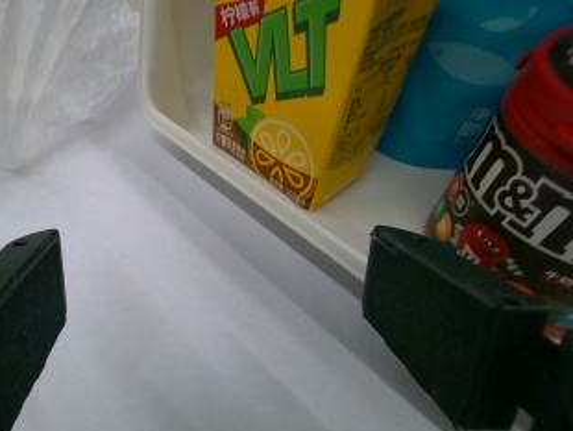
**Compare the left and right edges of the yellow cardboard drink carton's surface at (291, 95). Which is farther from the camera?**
the left edge

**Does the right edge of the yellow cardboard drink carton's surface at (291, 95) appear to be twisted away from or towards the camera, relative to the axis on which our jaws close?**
towards the camera

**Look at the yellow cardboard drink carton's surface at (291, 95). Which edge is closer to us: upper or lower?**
the upper edge

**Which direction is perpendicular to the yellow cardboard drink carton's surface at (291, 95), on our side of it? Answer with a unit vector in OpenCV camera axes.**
x=-0.65, y=0.48, z=-0.59

